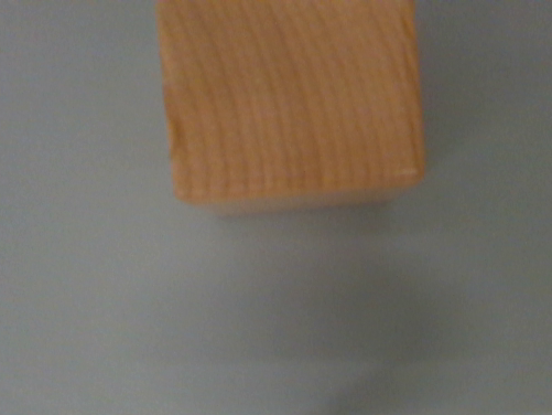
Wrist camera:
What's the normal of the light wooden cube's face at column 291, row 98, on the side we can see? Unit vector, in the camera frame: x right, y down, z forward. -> (-0.03, -0.02, -1.00)
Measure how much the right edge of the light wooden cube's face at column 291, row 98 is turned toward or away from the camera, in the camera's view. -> 0°
